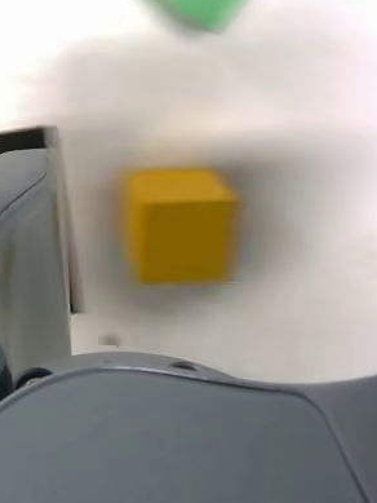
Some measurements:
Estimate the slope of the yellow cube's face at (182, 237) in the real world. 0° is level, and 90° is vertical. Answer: 3 degrees
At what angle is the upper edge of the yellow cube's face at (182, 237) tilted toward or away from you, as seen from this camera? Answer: toward me by 31 degrees
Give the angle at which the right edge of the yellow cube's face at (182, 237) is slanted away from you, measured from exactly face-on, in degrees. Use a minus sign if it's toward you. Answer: 15
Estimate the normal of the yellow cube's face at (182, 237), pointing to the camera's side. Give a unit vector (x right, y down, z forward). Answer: (0.24, 0.53, -0.81)
